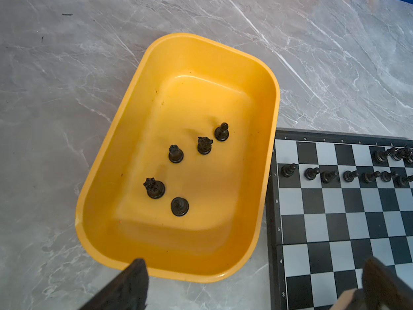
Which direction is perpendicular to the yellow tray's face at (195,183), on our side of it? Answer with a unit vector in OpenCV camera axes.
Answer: (0.06, -0.31, -0.95)
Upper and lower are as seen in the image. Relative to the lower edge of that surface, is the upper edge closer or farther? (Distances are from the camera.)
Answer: farther
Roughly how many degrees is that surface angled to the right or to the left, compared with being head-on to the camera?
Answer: 1° to the right
